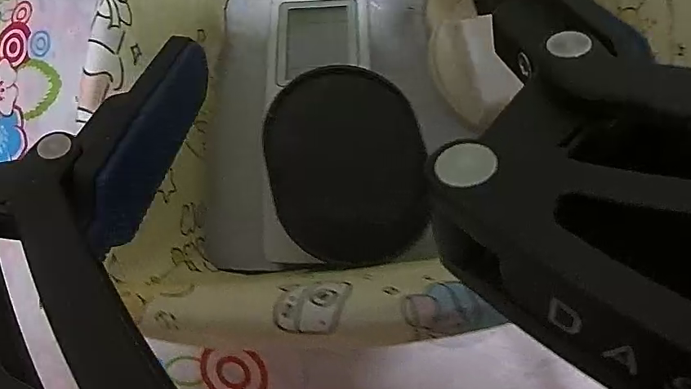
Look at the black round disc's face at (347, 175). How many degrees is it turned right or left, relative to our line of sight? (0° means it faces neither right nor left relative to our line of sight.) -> 4° left.
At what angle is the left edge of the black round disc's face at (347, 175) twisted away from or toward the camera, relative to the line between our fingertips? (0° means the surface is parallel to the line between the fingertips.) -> 1° toward.
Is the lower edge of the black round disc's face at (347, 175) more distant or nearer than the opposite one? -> Nearer.
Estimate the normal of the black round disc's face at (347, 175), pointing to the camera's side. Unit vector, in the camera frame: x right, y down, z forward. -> (-0.07, -0.13, -0.99)
